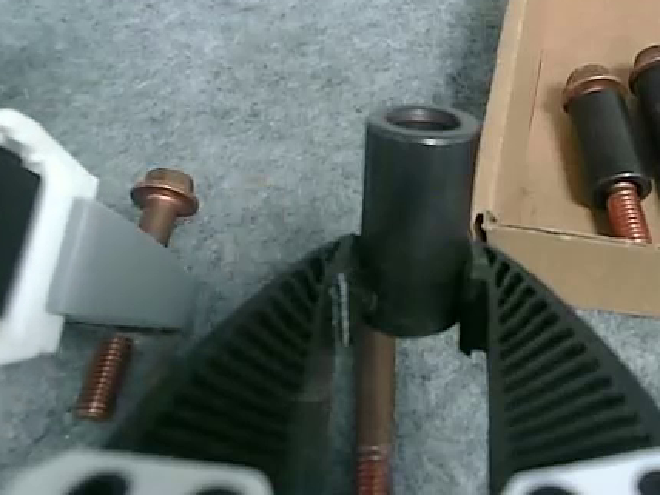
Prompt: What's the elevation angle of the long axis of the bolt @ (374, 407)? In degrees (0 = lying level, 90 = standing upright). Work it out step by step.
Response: Ends: lower (372, 494); upper (376, 327)
Axis, upper to lower (right, down, forward): (-0.05, 0.88, -0.47)
Up: (-0.25, -0.52, -0.82)
Result: 4°

